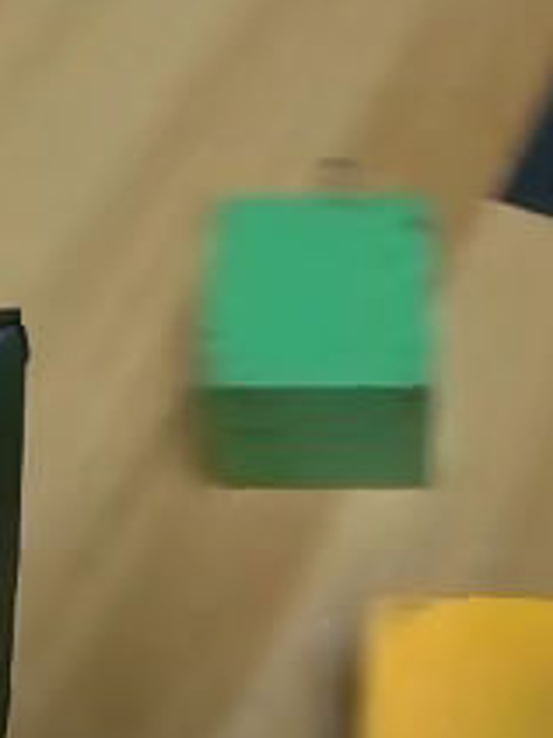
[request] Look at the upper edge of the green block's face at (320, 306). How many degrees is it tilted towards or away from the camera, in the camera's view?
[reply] 34° away
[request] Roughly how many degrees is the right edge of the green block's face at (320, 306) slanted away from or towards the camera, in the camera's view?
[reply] 2° towards
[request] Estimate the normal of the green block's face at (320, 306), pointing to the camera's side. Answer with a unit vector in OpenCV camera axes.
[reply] [-0.05, -0.53, -0.85]
